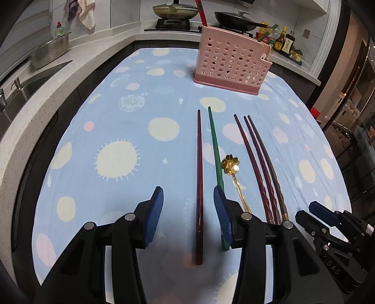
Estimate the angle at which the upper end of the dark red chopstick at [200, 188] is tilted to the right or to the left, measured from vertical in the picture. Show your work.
Ends: upper [198, 110]; lower [198, 265]
Result: 0°
